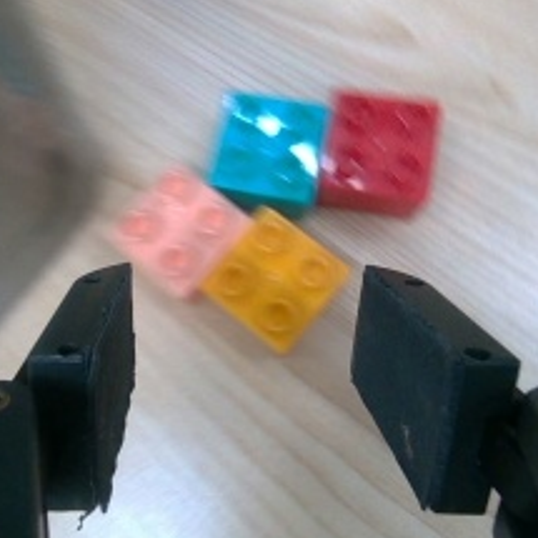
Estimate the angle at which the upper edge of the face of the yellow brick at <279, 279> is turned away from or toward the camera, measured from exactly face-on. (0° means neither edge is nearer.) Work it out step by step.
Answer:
Normal (right, down, forward): [-0.01, -0.16, -0.99]
Result: away by 8 degrees
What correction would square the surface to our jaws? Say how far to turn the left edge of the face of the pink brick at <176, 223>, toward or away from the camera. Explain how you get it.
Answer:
Normal (right, down, forward): [0.01, -0.19, -0.98]
Line between the fingertips: [0.99, 0.01, 0.15]
Result: turn it toward the camera by 8 degrees
